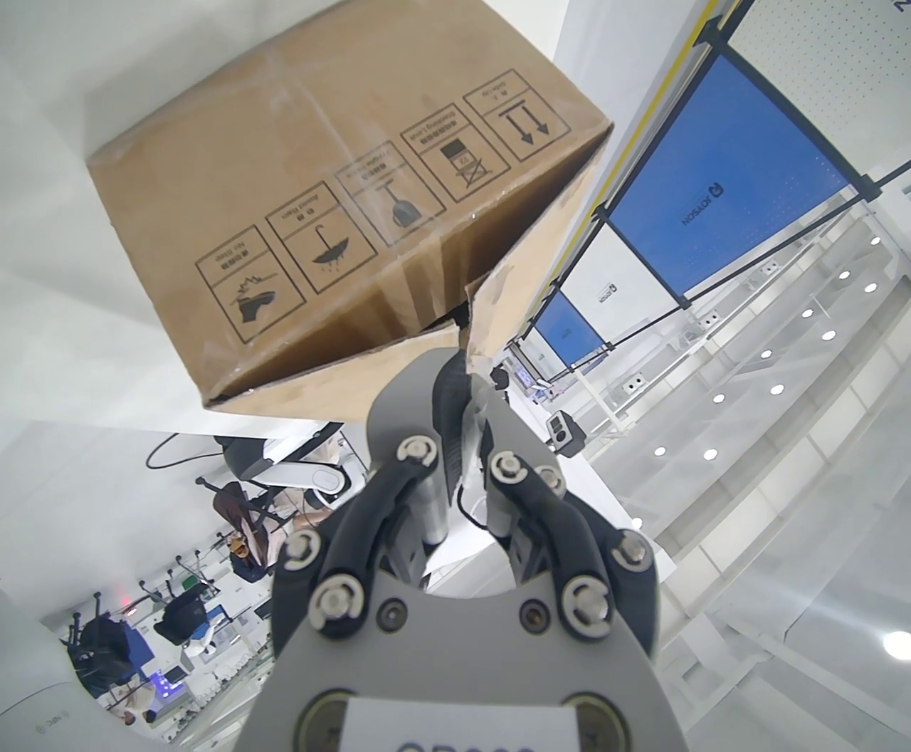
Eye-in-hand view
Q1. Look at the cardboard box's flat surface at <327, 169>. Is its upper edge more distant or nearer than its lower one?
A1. more distant

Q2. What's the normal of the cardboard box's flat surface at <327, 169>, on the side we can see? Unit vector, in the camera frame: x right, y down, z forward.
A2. (-0.01, -0.18, -0.98)

